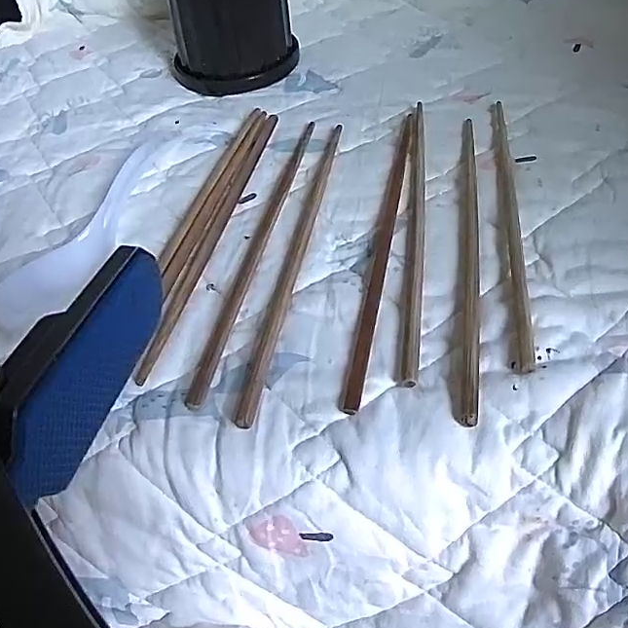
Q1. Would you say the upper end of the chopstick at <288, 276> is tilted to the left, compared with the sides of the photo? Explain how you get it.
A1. Ends: upper <338, 124>; lower <240, 427>
Result: no

